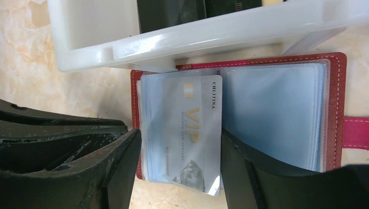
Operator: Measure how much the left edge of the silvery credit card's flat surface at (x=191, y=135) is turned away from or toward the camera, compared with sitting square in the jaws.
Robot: Away from the camera by 32 degrees.
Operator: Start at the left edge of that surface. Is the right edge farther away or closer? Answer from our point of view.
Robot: Closer.
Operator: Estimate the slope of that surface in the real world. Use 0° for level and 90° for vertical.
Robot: 13 degrees.
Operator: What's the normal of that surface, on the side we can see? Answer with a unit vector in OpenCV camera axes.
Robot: x=-0.53, y=0.05, z=-0.85
